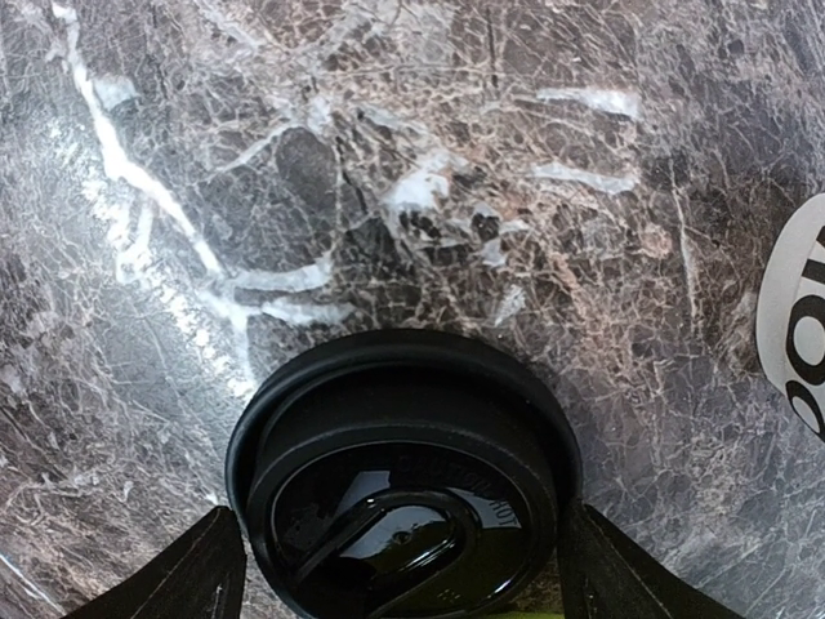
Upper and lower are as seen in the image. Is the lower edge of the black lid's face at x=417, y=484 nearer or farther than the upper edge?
farther
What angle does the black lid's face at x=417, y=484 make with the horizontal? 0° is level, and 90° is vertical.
1 degree
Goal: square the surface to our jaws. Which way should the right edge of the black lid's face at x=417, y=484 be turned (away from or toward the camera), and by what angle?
turn it 1 degree away from the camera
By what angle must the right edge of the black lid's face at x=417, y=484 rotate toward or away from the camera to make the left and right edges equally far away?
turn it 1 degree toward the camera
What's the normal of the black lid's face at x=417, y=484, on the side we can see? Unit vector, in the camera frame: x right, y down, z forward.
x=0.01, y=0.29, z=-0.96
